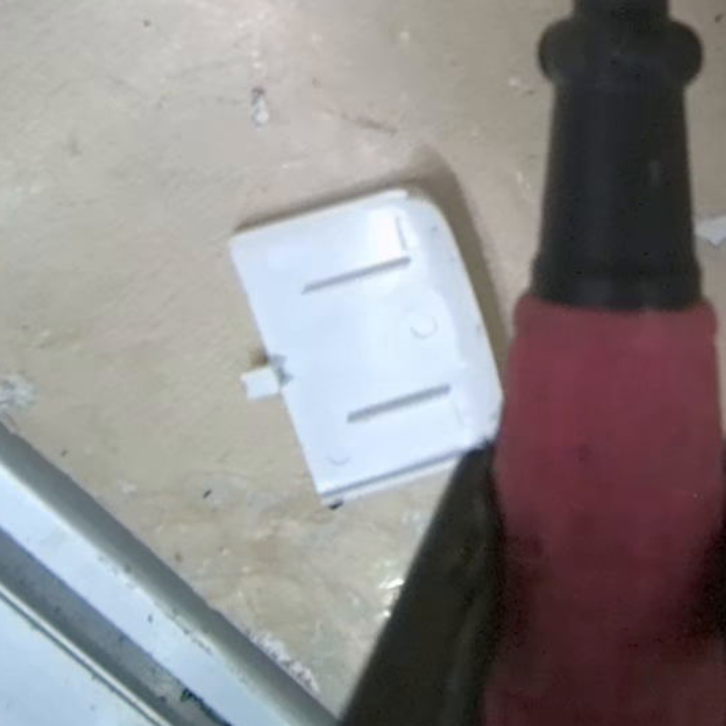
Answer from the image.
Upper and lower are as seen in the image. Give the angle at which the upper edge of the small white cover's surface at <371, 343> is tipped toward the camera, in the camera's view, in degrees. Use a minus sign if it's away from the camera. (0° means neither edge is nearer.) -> 35
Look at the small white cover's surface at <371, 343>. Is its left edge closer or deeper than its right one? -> deeper
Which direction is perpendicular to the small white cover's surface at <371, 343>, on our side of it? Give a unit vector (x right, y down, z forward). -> (-0.14, 0.58, -0.80)
